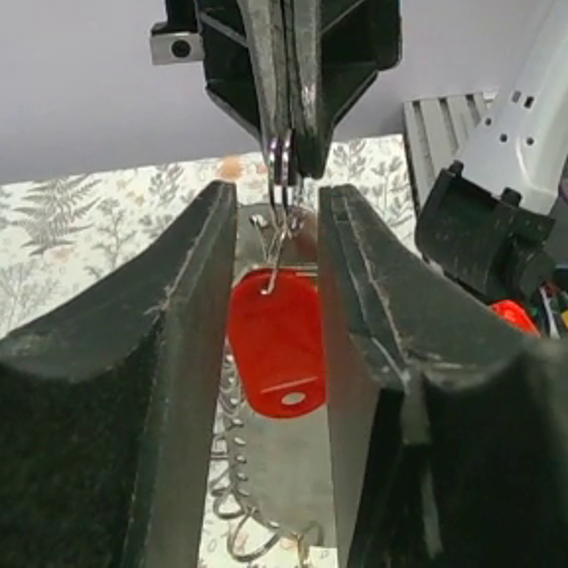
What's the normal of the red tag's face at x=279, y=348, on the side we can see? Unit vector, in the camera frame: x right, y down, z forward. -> (-0.11, 0.36, -0.93)
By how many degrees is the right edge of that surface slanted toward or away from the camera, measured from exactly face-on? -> 8° toward.
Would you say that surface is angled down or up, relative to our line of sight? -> Down.
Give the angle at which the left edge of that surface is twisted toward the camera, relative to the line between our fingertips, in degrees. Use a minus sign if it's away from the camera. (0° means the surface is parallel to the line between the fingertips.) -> -6
